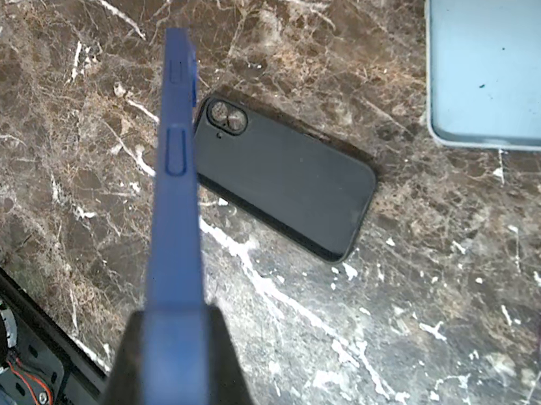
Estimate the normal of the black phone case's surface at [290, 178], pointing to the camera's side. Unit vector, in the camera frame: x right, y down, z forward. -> (-0.34, 0.07, -0.94)
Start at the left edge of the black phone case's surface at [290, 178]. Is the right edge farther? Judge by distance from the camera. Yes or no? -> No
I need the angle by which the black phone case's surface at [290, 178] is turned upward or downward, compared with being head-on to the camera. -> Downward by 2 degrees
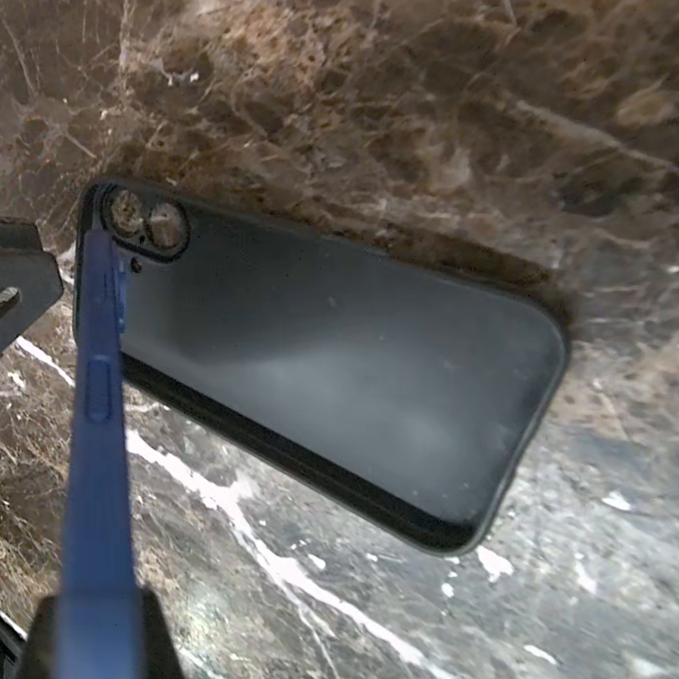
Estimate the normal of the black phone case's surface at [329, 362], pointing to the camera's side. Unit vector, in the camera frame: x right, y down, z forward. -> (-0.32, 0.27, -0.91)
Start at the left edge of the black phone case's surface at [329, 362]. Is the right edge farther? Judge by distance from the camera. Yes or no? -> No
